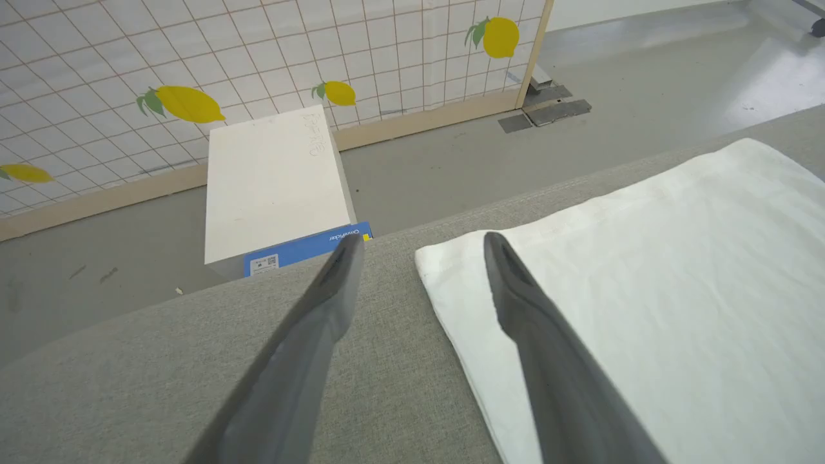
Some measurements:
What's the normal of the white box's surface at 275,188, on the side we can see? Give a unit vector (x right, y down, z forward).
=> (-0.04, -0.46, -0.89)
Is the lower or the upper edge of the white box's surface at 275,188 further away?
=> Upper.
